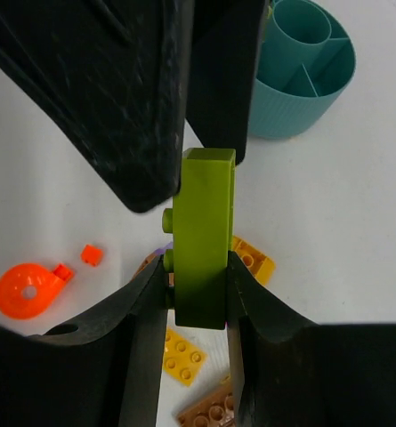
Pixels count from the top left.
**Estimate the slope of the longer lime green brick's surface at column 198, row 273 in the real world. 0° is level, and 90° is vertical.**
46°

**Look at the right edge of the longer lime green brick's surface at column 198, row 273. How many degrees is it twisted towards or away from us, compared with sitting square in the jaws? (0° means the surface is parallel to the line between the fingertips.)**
7° towards

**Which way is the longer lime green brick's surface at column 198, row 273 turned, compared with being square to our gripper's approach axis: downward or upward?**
Up

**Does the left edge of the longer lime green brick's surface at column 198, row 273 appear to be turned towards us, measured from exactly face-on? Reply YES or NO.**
NO

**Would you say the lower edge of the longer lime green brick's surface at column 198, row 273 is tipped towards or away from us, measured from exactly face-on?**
Away

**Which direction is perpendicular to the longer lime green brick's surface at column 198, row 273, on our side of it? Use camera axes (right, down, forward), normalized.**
x=-0.16, y=0.35, z=-0.92

